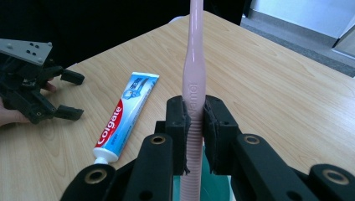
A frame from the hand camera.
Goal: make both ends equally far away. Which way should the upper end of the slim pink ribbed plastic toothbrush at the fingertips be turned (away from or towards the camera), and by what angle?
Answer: turn it away from the camera by 7 degrees
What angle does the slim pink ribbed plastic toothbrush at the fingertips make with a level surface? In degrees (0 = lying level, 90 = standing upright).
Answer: 45 degrees
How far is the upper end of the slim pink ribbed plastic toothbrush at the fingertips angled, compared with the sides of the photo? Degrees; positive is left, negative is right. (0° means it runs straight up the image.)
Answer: 0
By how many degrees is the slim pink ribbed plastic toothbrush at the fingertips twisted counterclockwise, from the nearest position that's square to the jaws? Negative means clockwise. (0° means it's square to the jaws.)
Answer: 1
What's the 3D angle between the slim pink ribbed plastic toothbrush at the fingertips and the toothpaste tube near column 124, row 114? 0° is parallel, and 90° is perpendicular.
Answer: 51 degrees
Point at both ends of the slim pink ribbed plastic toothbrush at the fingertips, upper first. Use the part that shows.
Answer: column 195, row 0 and column 194, row 200
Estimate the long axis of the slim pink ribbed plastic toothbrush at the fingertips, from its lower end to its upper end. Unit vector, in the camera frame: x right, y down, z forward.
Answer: [0.00, -1.00, -0.09]
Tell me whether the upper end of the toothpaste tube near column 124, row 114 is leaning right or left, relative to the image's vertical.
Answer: right
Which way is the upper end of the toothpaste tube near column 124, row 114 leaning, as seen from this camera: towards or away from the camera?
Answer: away
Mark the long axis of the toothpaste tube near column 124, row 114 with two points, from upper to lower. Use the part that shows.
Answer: column 146, row 69 and column 100, row 165
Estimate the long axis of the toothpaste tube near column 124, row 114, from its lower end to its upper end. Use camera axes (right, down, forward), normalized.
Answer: [0.16, -0.70, 0.69]
